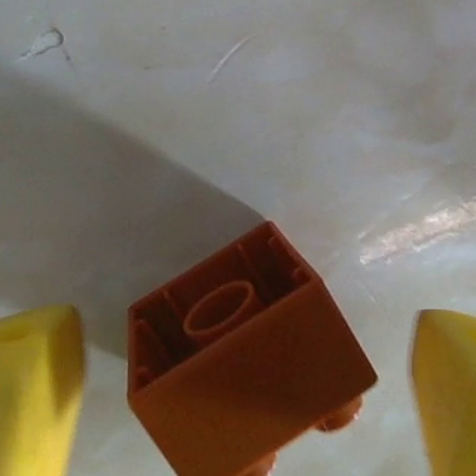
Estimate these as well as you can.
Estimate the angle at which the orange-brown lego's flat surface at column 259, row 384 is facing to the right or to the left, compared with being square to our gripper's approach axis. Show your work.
Normal (right, down, forward): x=0.17, y=0.24, z=-0.96
Fingers: x=0.02, y=-0.60, z=0.80
Result: To the right by 11 degrees
